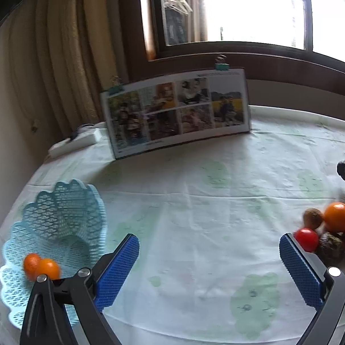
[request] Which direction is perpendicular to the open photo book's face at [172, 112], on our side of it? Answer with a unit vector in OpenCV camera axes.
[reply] (0.04, 0.34, -0.94)
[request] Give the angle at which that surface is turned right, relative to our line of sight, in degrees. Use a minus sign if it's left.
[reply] 2
